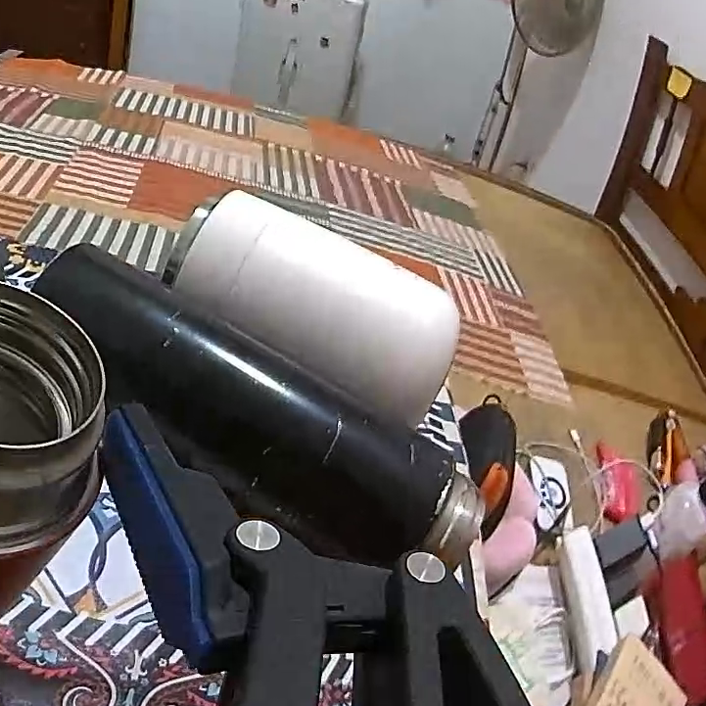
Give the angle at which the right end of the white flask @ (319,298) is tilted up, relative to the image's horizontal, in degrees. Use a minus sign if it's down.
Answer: -30
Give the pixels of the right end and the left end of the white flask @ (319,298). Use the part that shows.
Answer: (446,376) and (187,226)
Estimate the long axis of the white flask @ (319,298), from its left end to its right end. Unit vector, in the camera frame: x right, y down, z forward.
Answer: (0.87, 0.50, -0.02)
